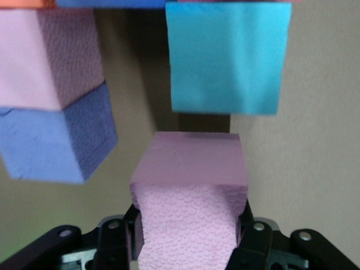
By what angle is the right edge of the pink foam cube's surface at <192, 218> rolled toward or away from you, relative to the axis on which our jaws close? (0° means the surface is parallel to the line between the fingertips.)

1° toward me

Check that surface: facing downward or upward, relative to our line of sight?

downward

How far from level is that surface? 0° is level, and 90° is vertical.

8°

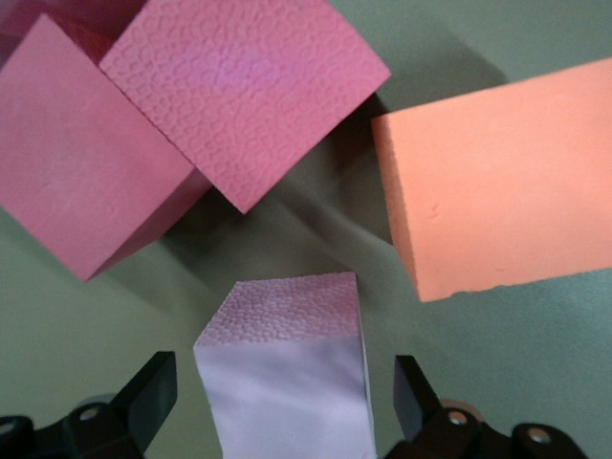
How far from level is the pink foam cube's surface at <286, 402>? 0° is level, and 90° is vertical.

0°

